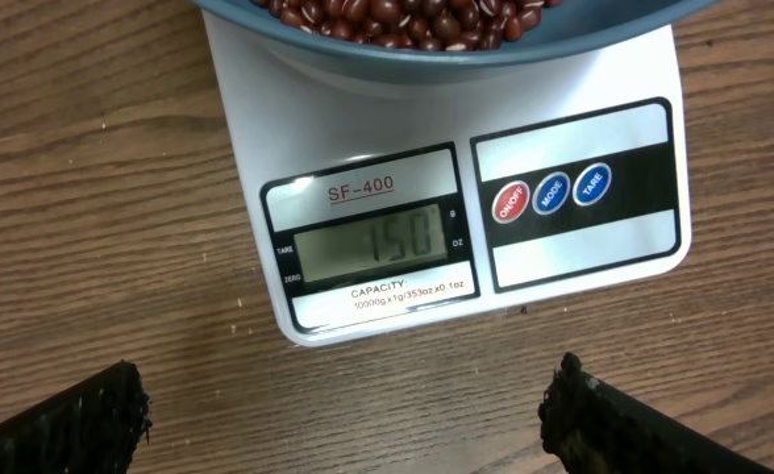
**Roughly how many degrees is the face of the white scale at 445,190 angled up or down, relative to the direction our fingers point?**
17° up

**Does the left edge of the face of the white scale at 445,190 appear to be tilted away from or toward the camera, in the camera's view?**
toward the camera

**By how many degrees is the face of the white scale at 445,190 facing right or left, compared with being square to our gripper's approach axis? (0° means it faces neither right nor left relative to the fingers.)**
1° right

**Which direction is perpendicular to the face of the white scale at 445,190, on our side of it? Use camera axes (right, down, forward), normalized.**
(0.08, 0.16, -0.98)

